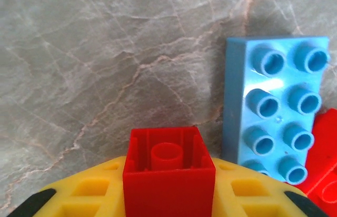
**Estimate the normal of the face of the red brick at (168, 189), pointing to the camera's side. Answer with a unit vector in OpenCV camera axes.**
[0.08, 0.32, -0.94]

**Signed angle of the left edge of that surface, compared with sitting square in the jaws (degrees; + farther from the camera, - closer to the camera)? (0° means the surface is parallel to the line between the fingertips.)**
-5

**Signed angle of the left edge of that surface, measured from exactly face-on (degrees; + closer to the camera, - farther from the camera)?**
6

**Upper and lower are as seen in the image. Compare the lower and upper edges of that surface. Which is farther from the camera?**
lower

